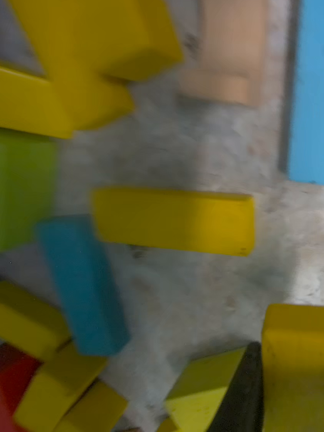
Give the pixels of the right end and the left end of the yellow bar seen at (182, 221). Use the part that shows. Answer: (255, 229) and (89, 212)
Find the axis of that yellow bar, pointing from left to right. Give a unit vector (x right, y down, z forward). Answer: (0.82, 0.10, -0.56)
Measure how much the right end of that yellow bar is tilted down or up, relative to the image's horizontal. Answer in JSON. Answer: {"direction": "down", "degrees": 6}
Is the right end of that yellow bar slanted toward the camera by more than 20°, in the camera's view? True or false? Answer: True
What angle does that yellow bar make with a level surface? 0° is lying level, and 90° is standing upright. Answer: 1°
